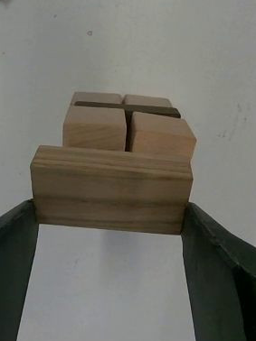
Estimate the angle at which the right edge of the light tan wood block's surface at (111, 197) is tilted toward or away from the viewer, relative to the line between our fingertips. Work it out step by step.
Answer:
Normal (right, down, forward): x=-0.01, y=0.51, z=-0.86
Line between the fingertips: x=1.00, y=0.00, z=0.00
Result: 1 degree toward
